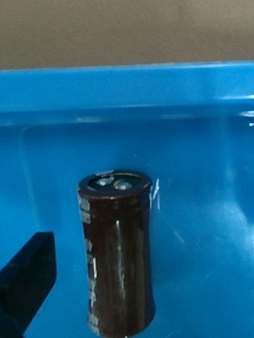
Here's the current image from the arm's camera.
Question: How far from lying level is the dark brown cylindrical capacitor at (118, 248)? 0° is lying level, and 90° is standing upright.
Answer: 0°.

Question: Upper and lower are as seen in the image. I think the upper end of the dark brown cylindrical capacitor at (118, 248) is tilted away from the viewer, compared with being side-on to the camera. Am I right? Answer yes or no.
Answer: No.

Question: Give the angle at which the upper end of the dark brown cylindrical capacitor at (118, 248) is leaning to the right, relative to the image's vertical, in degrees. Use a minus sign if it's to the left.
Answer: -4

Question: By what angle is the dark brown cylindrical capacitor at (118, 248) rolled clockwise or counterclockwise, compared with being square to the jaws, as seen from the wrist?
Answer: 0°.

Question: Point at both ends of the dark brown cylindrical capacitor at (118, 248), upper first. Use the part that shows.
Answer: (113, 171) and (123, 337)

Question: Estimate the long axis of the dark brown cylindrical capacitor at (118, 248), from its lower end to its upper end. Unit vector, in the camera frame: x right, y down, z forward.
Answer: (-0.06, -0.95, -0.29)

